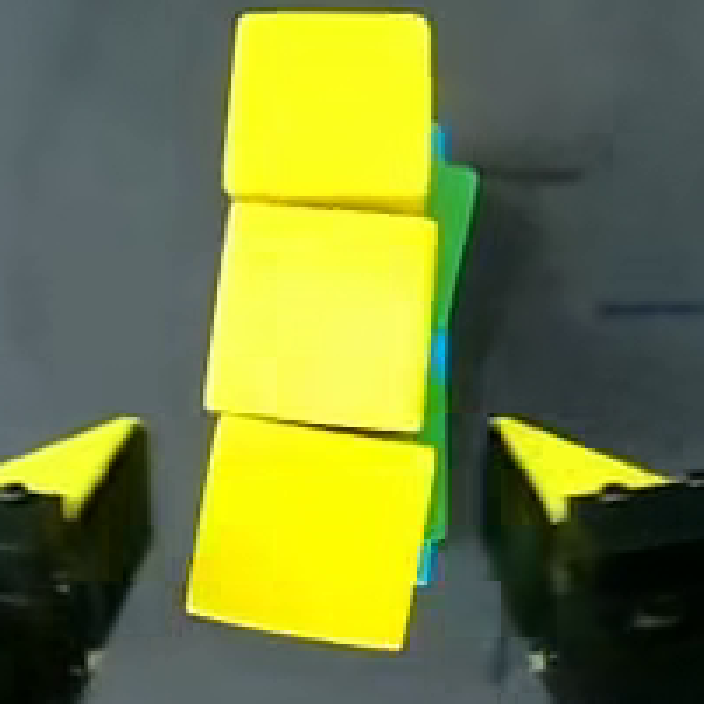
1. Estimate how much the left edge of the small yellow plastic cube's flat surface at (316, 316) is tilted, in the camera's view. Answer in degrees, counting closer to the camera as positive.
-5
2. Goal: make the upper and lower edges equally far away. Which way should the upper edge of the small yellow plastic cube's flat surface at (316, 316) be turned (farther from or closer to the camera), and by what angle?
turn it closer to the camera by 6°
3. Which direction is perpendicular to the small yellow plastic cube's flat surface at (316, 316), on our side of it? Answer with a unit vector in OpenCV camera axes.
[-0.04, -0.06, -1.00]
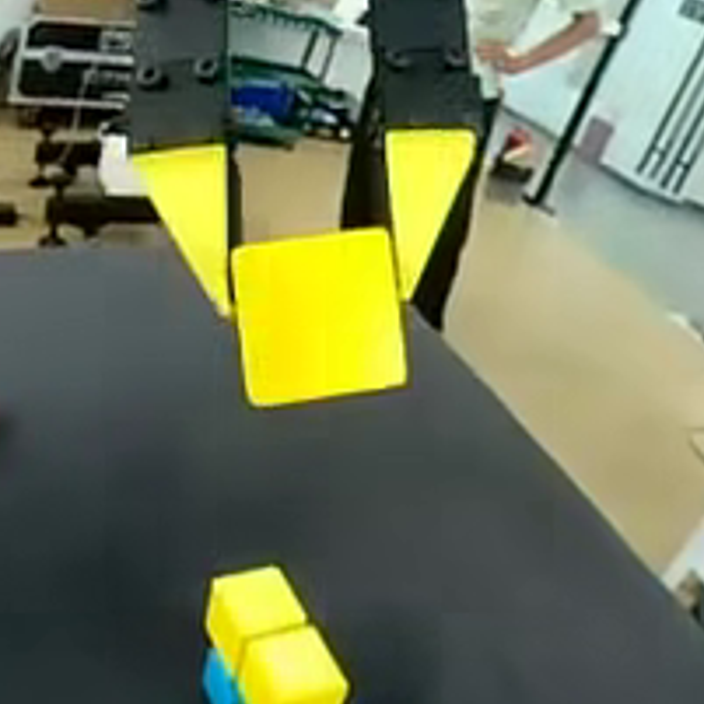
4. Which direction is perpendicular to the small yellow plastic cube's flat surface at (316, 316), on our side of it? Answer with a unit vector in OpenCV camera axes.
[0.08, -0.02, -1.00]
